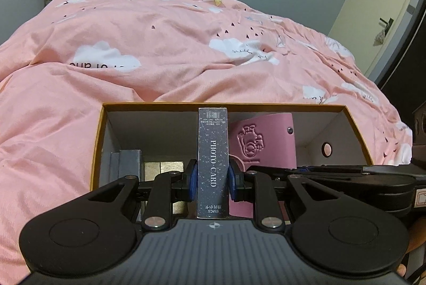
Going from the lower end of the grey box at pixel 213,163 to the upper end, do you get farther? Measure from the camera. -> Yes.
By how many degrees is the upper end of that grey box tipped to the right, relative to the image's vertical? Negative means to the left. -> 2
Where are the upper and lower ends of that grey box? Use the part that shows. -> 214,108 and 211,218
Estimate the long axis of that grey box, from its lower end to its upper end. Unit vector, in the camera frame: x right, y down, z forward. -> (0.04, -0.95, 0.32)
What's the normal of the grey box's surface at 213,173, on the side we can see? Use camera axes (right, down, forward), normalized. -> (0.03, -0.32, -0.95)
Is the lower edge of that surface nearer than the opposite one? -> Yes.
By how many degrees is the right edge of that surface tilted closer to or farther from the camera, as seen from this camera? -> Farther by 2°.
